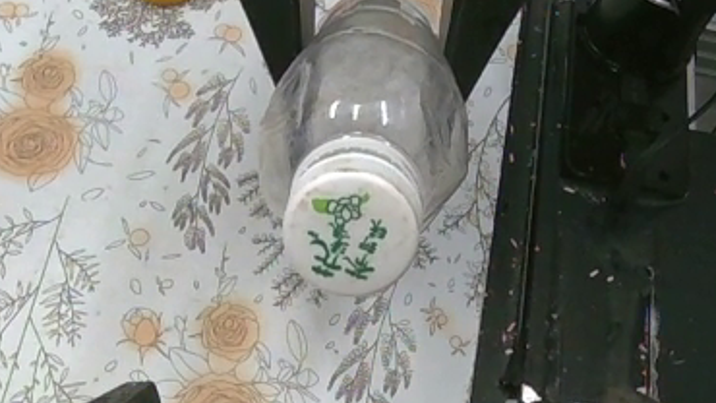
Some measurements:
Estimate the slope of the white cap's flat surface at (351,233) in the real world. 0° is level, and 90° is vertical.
51 degrees.
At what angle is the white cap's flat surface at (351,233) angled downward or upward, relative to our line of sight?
21 degrees down.
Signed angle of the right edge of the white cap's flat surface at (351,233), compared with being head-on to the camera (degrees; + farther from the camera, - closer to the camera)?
-4
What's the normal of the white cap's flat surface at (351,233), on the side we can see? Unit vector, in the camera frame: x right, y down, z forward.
[-0.06, 0.32, -0.95]
